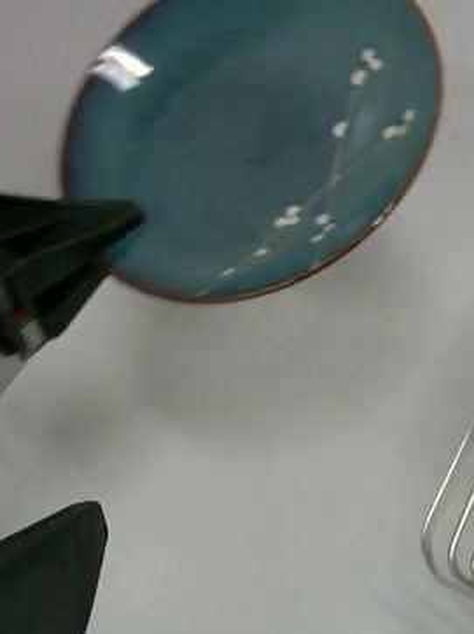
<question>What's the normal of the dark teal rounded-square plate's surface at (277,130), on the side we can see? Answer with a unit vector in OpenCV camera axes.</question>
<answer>[-0.54, -0.27, -0.80]</answer>
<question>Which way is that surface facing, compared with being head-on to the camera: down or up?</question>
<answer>Up.</answer>
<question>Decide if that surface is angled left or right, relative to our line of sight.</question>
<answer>Left.</answer>
